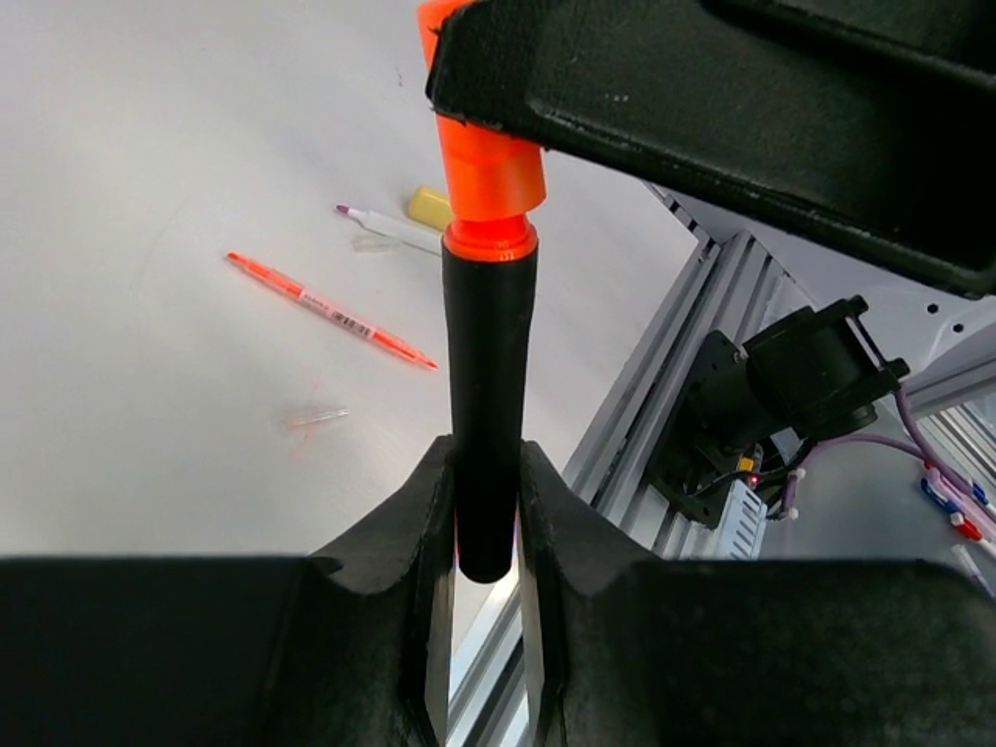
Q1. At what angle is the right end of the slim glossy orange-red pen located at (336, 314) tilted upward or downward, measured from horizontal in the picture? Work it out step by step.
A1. Ends: right (435, 369); left (227, 254)
Result: down by 29 deg

